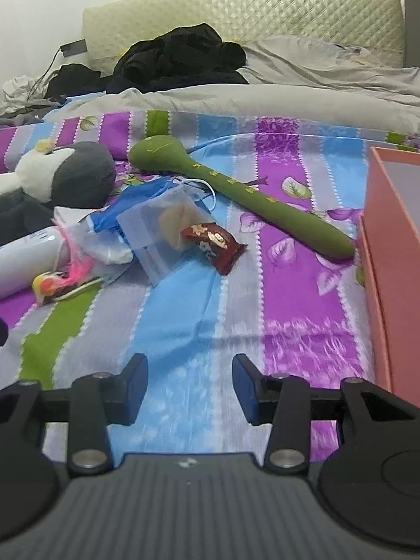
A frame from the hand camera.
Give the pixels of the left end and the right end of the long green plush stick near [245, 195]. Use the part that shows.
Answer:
[135, 139] and [352, 259]
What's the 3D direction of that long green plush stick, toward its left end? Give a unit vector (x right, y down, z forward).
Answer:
[-0.61, -0.53, 0.59]
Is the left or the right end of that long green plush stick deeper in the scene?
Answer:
The left end.
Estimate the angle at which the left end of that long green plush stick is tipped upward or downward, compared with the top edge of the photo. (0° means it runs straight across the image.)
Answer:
Upward by 29 degrees.
